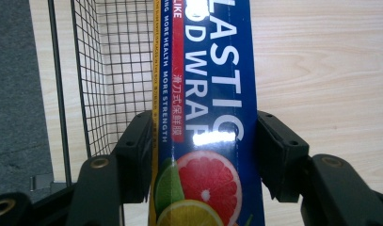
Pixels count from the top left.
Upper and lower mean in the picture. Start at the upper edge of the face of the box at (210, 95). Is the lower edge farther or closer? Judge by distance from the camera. closer
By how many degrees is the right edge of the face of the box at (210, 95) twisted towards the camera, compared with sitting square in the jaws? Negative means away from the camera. -9
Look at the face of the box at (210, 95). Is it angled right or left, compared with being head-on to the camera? right
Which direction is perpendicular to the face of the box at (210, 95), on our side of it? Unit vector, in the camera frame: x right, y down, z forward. x=0.19, y=-0.19, z=-0.96
